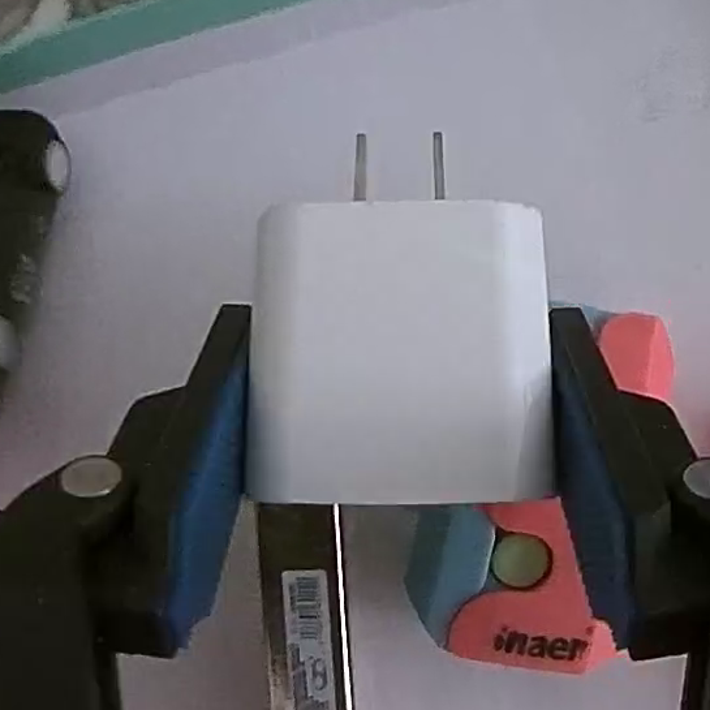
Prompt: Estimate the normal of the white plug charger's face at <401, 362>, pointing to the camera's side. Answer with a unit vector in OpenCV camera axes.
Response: [-0.08, -0.15, -0.98]

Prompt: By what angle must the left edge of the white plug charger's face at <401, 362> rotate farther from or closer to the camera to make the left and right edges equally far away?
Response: turn it closer to the camera by 2°

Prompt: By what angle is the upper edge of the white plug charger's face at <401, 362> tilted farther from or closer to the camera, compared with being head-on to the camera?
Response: farther by 8°

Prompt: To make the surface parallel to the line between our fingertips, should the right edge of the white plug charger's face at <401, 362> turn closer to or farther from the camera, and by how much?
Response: turn it farther from the camera by 2°

